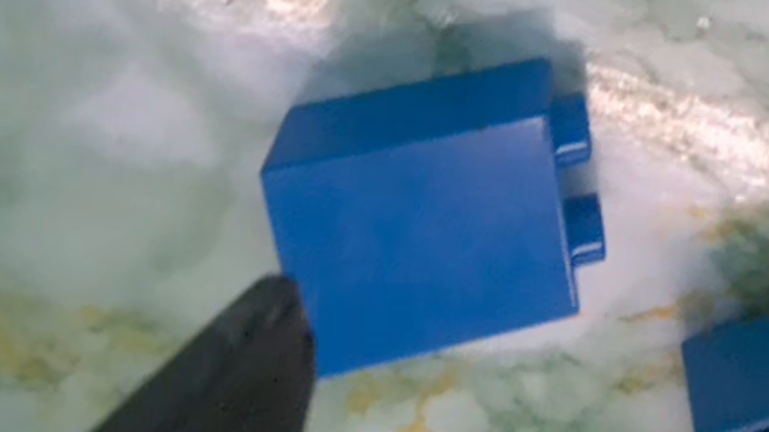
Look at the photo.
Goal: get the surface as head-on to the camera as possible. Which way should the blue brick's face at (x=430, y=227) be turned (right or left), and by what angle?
Turn it right by 5 degrees.
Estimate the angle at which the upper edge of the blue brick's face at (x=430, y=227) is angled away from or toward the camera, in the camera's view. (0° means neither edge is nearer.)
Toward the camera by 34 degrees.
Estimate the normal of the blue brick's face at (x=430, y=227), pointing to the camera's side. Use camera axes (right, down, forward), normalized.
[-0.10, 0.55, -0.83]
